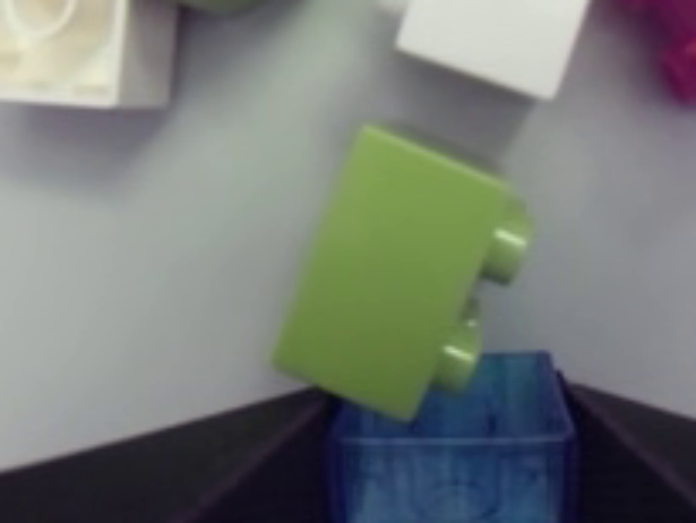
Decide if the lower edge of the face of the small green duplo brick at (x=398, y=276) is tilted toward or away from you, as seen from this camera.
Away.

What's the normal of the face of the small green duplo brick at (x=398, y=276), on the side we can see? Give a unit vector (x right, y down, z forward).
[-0.17, 0.18, -0.97]

